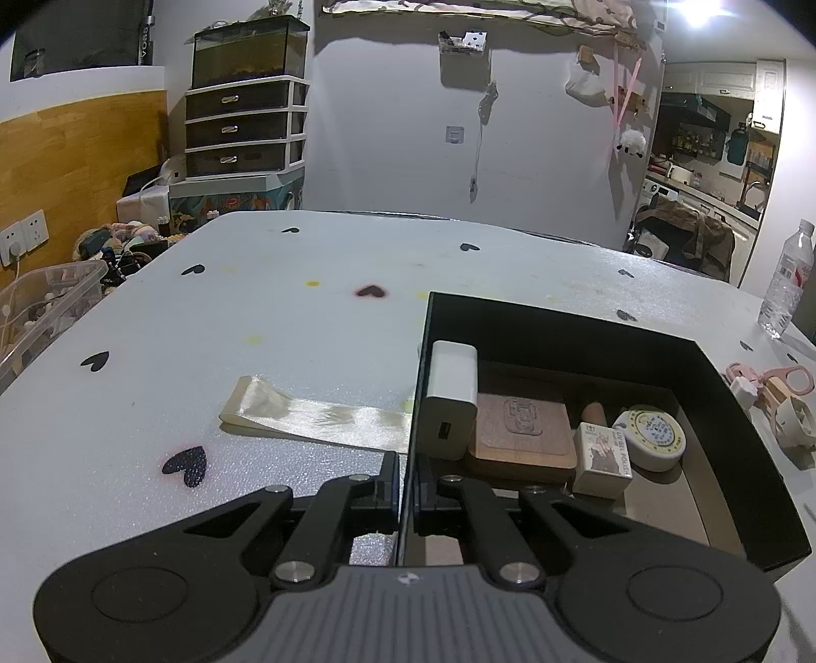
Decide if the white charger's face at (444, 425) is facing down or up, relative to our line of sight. Down
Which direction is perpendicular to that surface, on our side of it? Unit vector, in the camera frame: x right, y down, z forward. x=-0.07, y=0.42, z=-0.90
